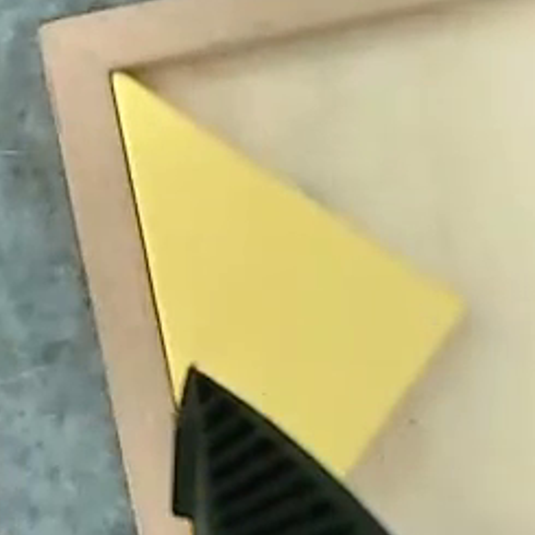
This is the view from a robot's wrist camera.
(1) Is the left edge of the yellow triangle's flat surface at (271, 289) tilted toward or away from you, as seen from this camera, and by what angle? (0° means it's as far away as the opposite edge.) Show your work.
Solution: Normal (right, down, forward): x=0.19, y=-0.02, z=-0.98
Result: 11° toward
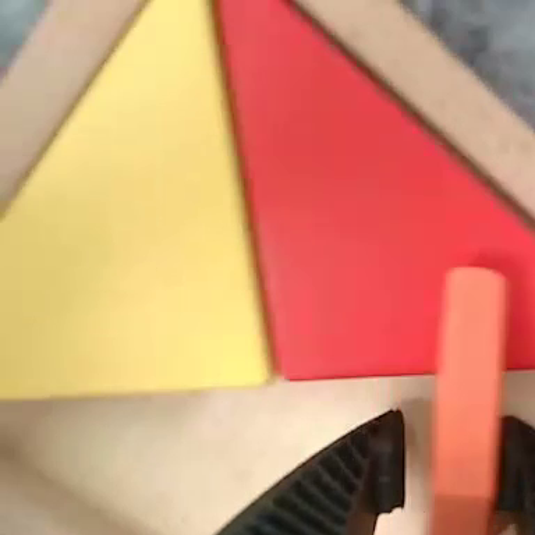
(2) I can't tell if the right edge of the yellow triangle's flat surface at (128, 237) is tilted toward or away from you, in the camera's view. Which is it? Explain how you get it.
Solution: Normal (right, down, forward): x=-0.26, y=0.18, z=-0.95
Result: toward
